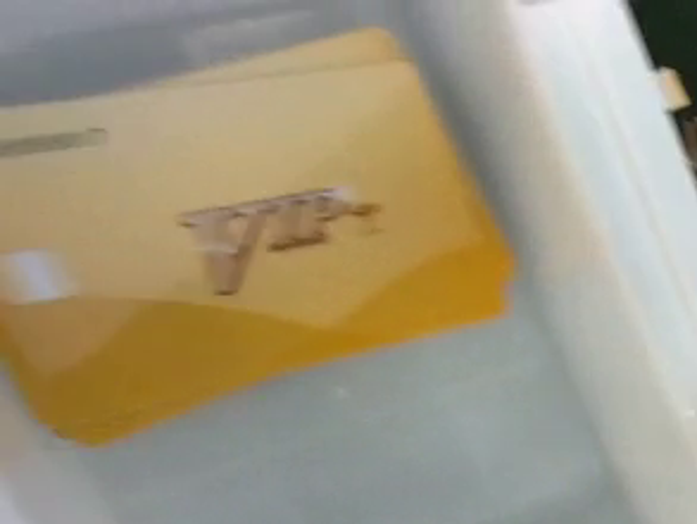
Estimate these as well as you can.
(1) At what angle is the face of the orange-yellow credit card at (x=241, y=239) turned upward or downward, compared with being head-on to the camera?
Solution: 9° up
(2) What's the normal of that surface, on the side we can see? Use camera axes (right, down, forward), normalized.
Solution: x=0.04, y=-0.14, z=-0.99
